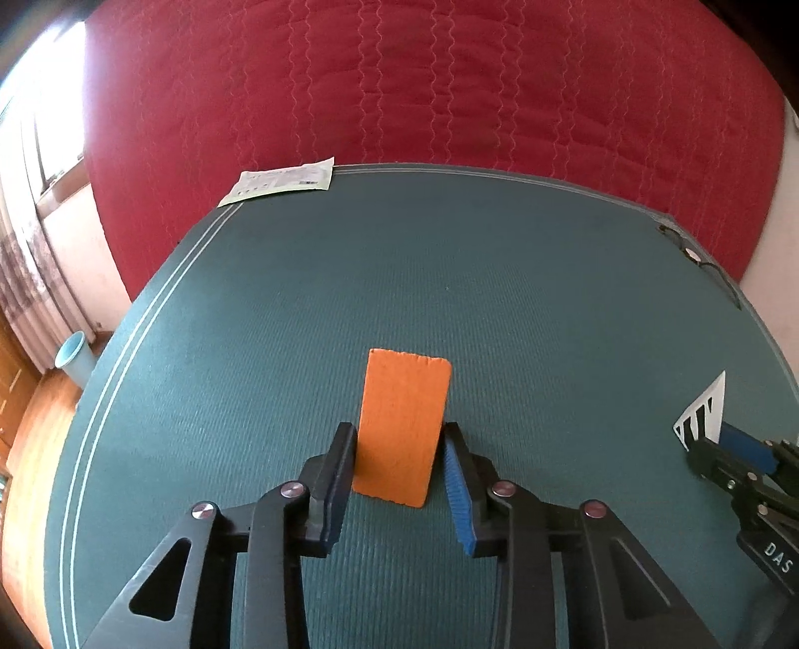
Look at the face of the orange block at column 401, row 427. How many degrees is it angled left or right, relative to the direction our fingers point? 11 degrees left
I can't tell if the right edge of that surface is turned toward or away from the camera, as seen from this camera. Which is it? toward
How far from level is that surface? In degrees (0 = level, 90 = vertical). 44 degrees
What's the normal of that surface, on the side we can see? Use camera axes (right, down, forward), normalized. x=-0.18, y=-0.02, z=-0.98
